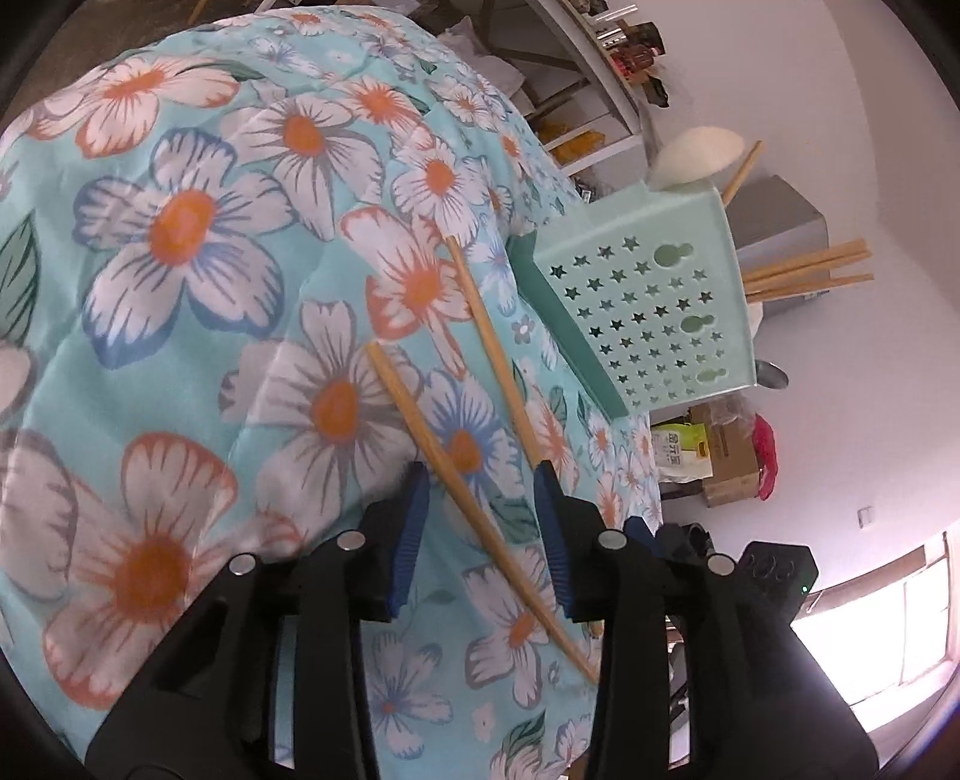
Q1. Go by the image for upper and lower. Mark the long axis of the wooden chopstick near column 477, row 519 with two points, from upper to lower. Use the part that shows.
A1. column 371, row 341 and column 596, row 684

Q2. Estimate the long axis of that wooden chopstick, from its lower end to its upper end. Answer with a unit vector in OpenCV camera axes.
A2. x=-0.45, y=-0.86, z=-0.25

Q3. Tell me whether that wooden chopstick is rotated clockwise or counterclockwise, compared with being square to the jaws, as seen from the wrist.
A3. CCW

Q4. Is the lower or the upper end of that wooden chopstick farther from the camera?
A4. lower

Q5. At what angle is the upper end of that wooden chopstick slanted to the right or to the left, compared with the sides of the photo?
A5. left by 33 degrees

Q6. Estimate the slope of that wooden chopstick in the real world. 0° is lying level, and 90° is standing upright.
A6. 3 degrees

